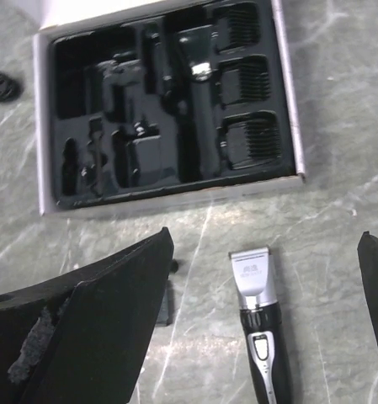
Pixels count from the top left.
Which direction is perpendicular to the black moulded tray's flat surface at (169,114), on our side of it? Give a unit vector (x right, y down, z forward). x=-0.38, y=-0.11, z=-0.92
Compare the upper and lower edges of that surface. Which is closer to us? lower
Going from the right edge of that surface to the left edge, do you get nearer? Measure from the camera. no
